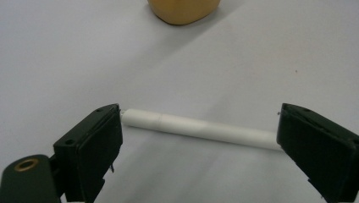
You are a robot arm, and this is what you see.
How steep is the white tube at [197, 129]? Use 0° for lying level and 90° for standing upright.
0°
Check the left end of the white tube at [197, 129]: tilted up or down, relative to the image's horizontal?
Up
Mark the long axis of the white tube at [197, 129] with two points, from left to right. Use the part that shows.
[120, 115] and [281, 143]
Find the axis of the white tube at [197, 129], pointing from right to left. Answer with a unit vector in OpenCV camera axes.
(-0.99, -0.16, 0.04)
